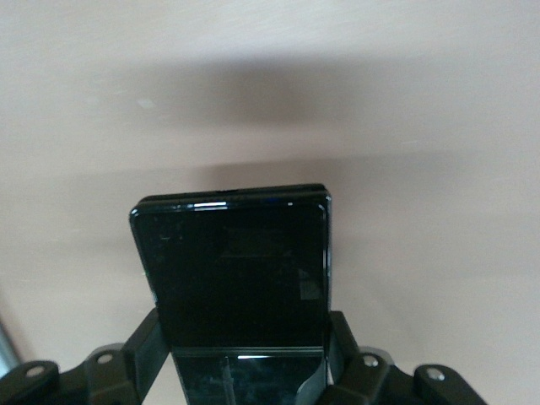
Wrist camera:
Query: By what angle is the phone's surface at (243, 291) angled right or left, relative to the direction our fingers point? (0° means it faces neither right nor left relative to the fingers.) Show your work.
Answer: Normal (right, down, forward): x=-0.04, y=0.40, z=-0.92
Fingers: x=0.00, y=-0.11, z=0.99
Result: Left by 3°
